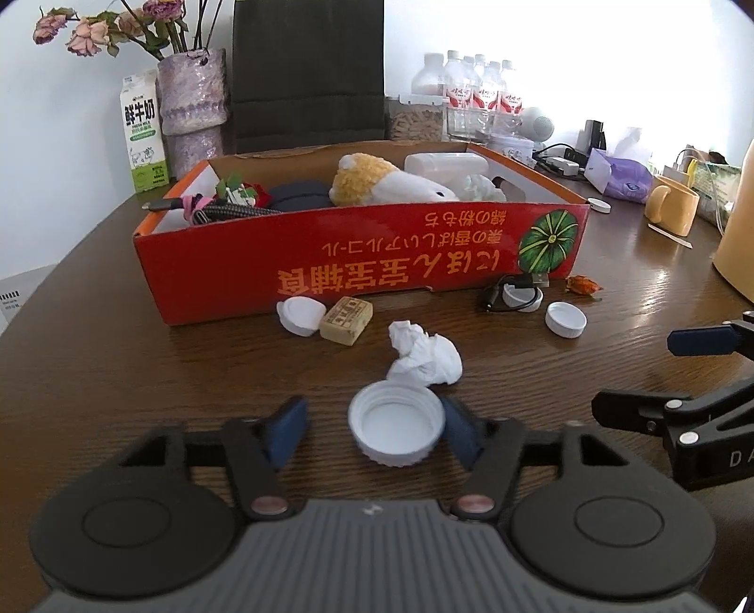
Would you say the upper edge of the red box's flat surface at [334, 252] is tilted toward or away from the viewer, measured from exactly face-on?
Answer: Toward.
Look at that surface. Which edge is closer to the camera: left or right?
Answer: Left.
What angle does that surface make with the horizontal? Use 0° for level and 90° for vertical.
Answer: 87 degrees.
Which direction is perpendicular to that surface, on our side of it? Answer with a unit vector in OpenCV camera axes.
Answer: [0.23, 0.63, -0.75]
